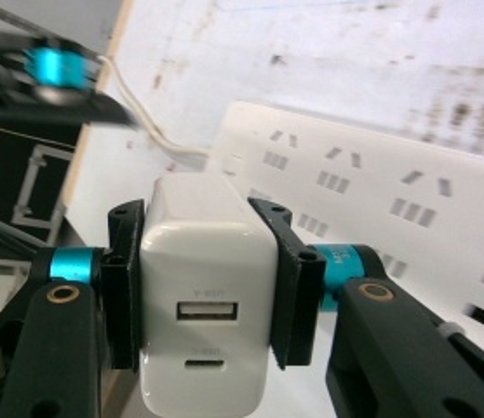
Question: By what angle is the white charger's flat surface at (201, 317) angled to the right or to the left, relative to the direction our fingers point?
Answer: 0 degrees

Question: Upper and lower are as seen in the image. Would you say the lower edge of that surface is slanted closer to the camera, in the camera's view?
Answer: no

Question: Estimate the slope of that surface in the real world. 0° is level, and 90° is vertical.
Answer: 61 degrees

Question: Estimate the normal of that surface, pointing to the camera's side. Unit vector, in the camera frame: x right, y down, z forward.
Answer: x=0.22, y=0.27, z=-0.94

